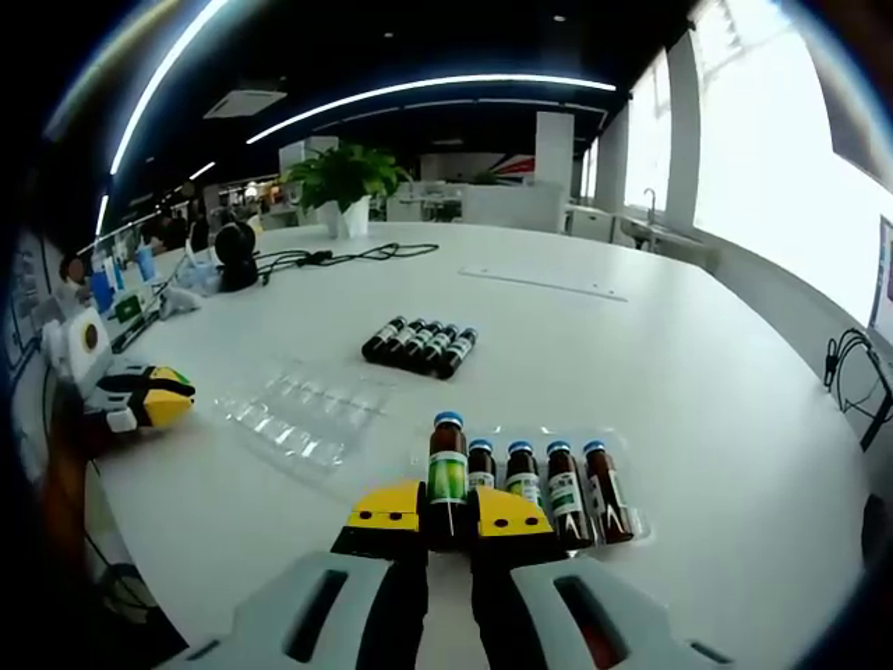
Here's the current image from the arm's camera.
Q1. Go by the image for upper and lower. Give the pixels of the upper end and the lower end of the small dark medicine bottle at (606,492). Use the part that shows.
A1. (591,441) and (618,543)

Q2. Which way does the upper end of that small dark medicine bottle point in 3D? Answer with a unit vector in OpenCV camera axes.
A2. (0.07, -0.54, 0.84)

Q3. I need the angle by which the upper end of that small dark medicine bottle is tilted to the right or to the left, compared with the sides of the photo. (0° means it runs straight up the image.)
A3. 15° to the left

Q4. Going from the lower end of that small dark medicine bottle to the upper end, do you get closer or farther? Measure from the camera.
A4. farther

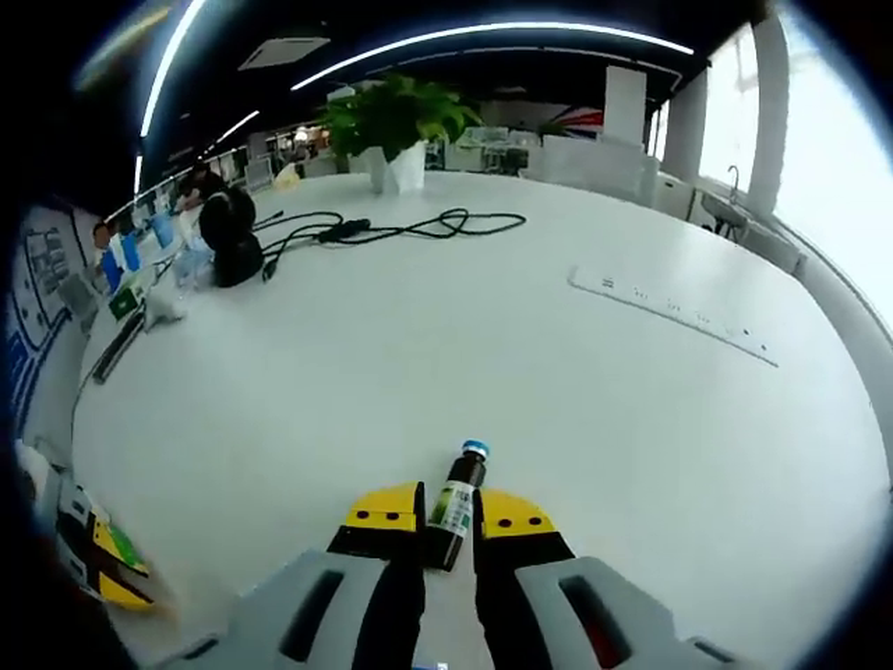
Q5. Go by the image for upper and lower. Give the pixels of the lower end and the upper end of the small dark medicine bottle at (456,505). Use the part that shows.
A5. (433,567) and (477,440)

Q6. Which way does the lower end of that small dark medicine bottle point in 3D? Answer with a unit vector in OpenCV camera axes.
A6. (-0.32, 0.62, -0.72)

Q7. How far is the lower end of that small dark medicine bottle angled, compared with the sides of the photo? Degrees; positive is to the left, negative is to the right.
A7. 19

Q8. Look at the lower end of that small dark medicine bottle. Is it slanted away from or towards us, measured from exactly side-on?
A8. towards us

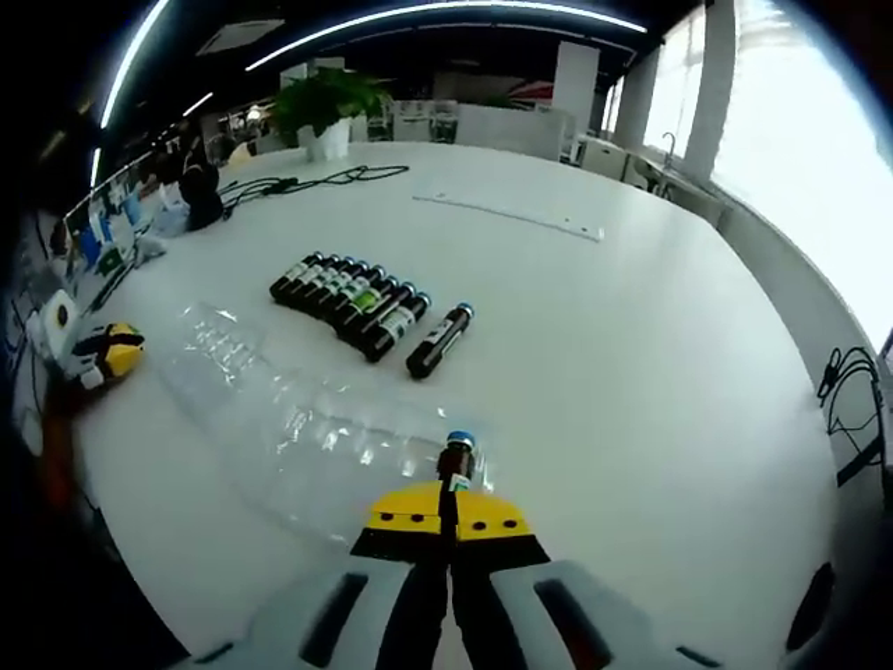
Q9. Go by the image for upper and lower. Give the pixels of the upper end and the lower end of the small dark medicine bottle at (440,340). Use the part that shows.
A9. (470,305) and (410,375)

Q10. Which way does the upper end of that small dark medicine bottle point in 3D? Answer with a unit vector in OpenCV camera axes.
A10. (0.53, -0.62, 0.57)

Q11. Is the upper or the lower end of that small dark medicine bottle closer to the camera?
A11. the lower end

